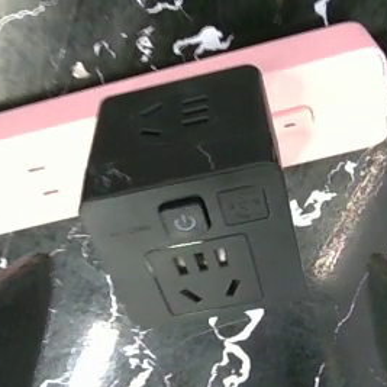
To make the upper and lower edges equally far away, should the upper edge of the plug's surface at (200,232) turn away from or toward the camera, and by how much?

turn it 38° away from the camera

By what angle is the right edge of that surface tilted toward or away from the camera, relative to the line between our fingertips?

1° away

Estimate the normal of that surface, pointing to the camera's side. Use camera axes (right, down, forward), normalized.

x=-0.01, y=0.55, z=-0.83

